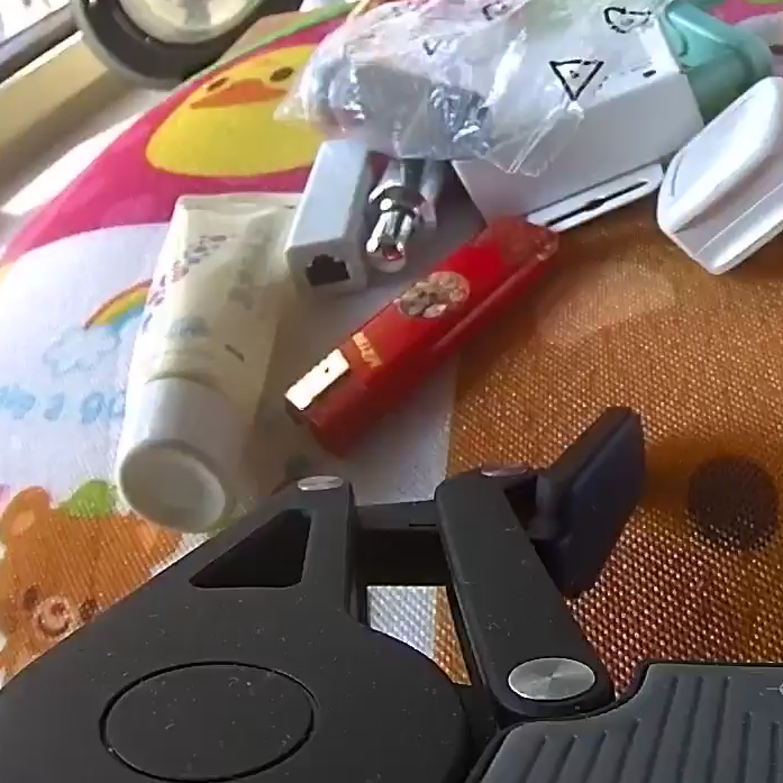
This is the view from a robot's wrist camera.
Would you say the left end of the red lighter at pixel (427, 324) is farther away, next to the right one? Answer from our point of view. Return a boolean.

False

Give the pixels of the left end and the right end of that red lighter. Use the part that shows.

(309, 429) and (548, 222)

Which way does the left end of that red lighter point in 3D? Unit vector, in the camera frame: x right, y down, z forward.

x=-0.71, y=0.63, z=-0.30

